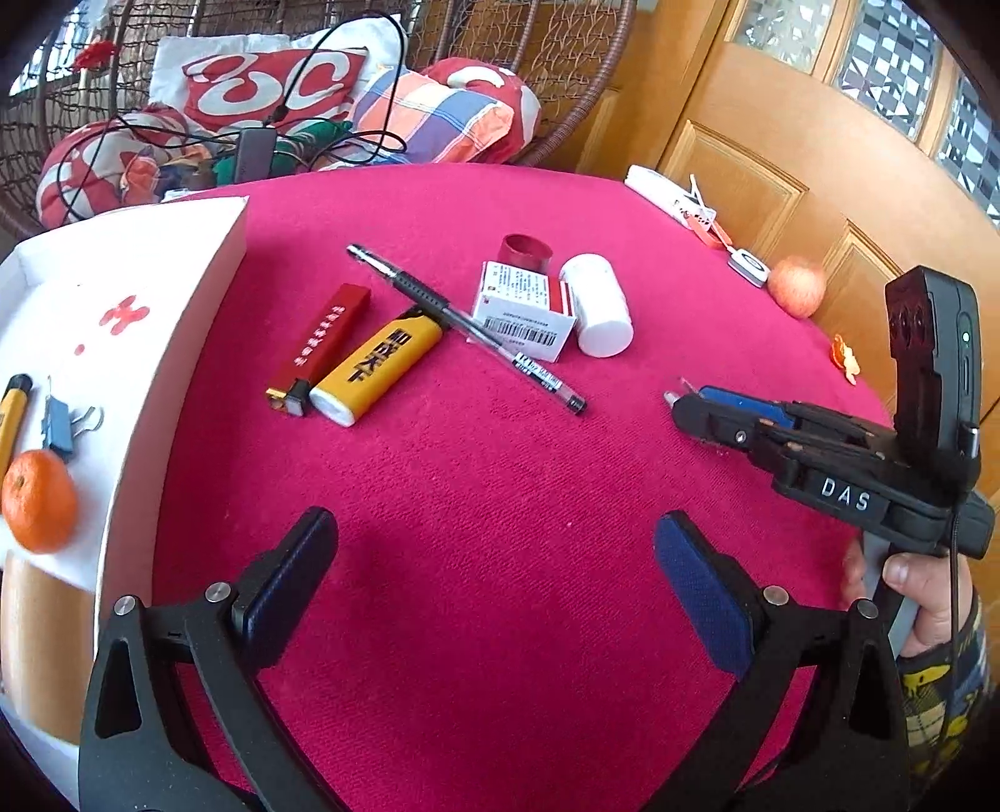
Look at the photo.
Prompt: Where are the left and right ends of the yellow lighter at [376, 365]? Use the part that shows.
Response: [324, 417] and [431, 315]

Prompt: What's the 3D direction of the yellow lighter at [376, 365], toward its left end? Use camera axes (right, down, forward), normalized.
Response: [-0.40, 0.63, -0.67]

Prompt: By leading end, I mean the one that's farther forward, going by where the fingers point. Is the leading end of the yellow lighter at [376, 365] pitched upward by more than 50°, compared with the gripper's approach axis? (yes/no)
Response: no

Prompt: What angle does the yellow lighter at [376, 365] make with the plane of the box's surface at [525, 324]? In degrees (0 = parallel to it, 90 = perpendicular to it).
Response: 69°

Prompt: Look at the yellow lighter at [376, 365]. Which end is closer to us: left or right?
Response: left

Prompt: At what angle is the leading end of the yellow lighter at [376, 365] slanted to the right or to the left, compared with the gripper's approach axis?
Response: right by 27°

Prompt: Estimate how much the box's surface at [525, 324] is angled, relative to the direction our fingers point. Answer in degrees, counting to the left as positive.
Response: 5

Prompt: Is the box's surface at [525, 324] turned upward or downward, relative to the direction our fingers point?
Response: down

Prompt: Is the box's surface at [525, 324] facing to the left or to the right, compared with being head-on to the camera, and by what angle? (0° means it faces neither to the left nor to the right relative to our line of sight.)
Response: left by 1°

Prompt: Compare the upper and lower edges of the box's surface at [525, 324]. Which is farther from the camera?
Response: lower

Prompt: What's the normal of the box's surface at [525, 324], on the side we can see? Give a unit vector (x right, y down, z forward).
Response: [-0.06, 0.75, -0.66]

